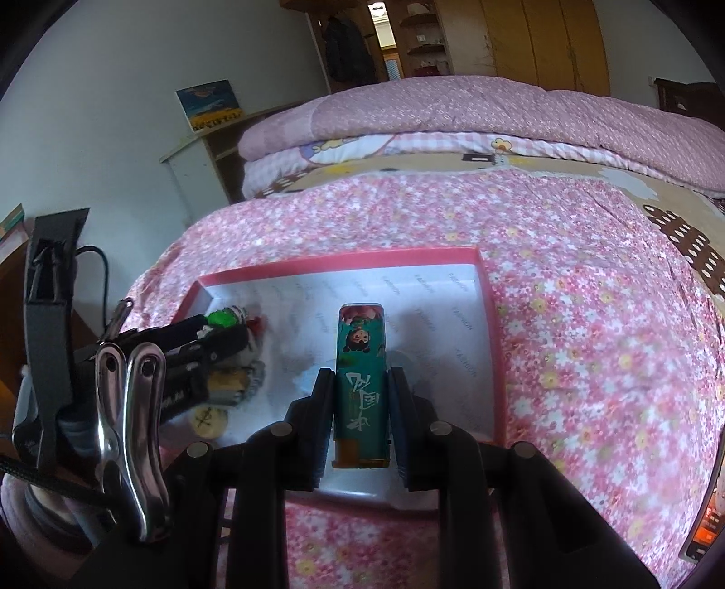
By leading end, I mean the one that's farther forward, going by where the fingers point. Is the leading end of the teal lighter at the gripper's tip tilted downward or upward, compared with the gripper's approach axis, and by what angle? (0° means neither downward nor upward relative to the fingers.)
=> 41° up.
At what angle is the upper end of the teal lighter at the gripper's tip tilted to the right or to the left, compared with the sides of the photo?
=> 2° left.
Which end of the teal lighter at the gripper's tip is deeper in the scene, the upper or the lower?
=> Upper.
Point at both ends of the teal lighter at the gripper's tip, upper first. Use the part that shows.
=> [358, 304] and [364, 468]
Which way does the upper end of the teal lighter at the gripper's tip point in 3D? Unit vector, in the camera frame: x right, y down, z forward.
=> [-0.04, -0.80, 0.59]
